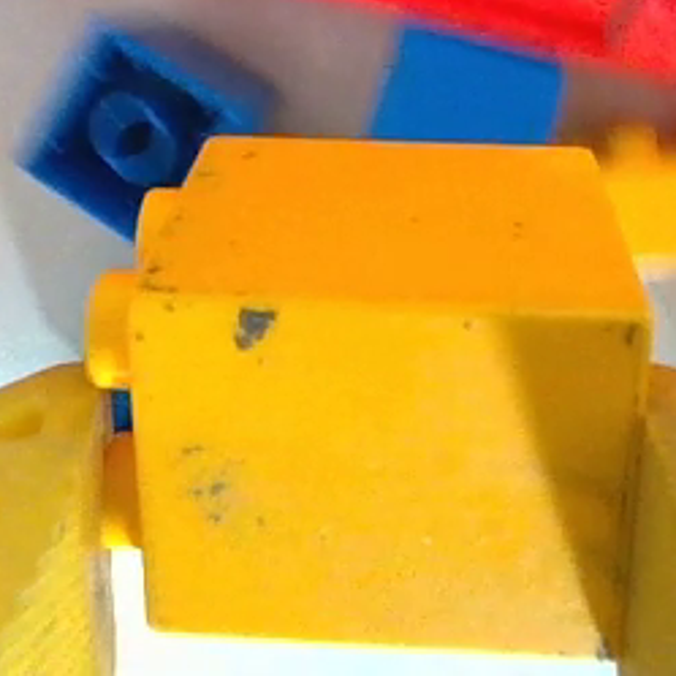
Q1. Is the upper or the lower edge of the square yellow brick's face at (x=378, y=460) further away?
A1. The lower edge.

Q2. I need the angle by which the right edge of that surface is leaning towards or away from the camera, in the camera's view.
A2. 7 degrees towards the camera.

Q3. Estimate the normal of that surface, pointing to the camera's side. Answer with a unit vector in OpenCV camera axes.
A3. x=-0.12, y=0.54, z=-0.83

